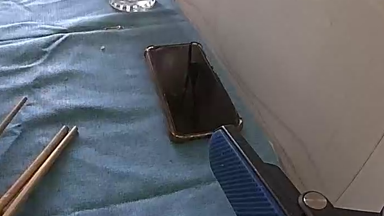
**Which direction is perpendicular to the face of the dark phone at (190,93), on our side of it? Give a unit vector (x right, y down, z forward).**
(0.09, -0.72, -0.69)

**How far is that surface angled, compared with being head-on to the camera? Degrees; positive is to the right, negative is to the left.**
7

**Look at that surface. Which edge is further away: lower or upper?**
upper

